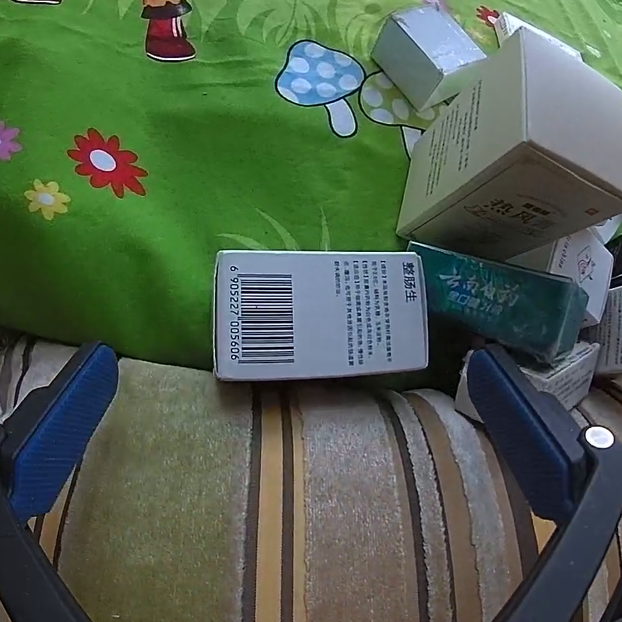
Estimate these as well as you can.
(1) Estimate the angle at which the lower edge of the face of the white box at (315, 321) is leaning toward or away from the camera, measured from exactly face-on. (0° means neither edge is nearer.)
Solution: Toward by 7°.
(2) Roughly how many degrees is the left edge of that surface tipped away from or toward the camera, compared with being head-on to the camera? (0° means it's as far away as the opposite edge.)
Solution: Toward by 15°.
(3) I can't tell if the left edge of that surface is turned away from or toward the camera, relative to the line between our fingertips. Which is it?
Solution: Toward.
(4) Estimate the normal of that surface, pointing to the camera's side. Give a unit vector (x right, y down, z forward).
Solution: [0.25, -0.13, -0.96]
